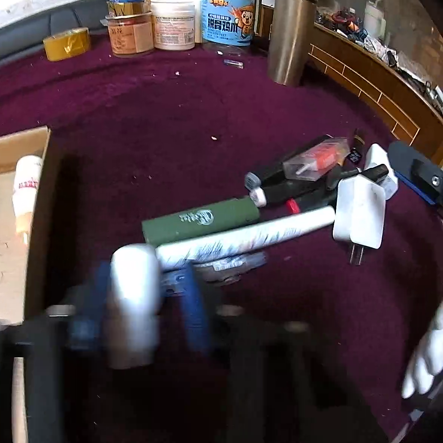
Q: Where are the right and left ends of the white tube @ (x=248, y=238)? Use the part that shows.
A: (x=335, y=213) and (x=157, y=258)
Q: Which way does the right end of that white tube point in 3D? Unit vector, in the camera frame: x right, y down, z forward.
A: [0.91, -0.18, 0.36]
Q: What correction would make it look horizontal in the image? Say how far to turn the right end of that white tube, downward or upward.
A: turn it 14° down
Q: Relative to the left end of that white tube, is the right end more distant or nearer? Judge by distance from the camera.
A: more distant
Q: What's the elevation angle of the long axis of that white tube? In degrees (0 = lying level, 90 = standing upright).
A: 1°
